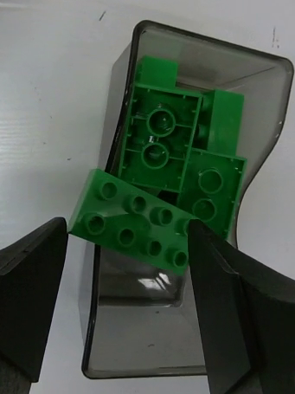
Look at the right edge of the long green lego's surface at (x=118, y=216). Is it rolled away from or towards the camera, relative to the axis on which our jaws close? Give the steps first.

Normal (right, down, forward): [0.28, 0.13, -0.95]
Line between the fingertips: [1.00, 0.00, 0.02]
Result: away

